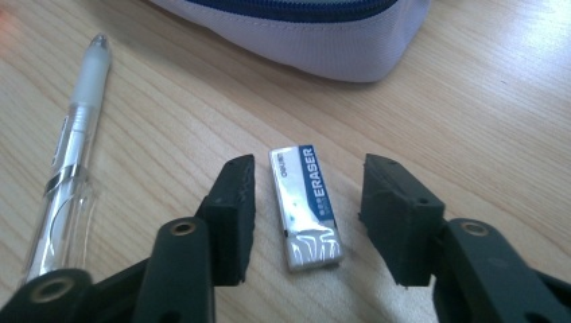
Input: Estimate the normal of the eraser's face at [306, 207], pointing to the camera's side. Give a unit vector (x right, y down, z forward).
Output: (0.01, -0.50, -0.86)
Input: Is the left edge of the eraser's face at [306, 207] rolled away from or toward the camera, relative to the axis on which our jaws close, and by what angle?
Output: 0 degrees.
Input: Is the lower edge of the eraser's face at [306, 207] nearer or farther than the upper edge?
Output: Nearer.
